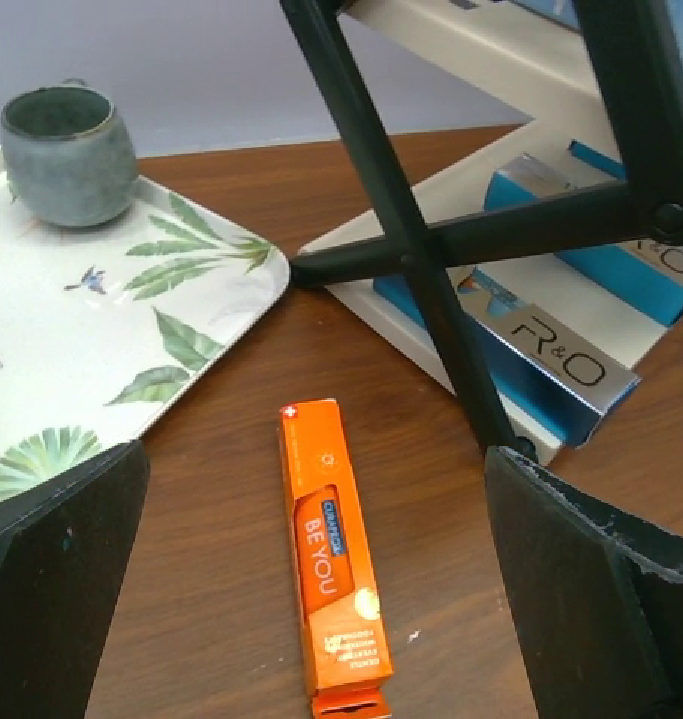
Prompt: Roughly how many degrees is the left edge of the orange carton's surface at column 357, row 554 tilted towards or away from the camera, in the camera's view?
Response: Towards the camera by 7°.

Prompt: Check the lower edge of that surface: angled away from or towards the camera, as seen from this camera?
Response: Towards the camera.

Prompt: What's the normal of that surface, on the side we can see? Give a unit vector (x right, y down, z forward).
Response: [0.10, -0.59, -0.80]

